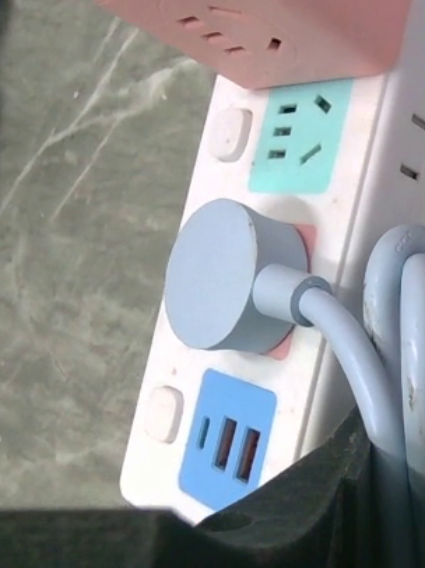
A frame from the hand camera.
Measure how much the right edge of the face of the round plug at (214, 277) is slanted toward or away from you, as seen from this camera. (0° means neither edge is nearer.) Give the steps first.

Normal (right, down, forward): x=-0.76, y=-0.16, z=-0.63
Result: toward by 50°

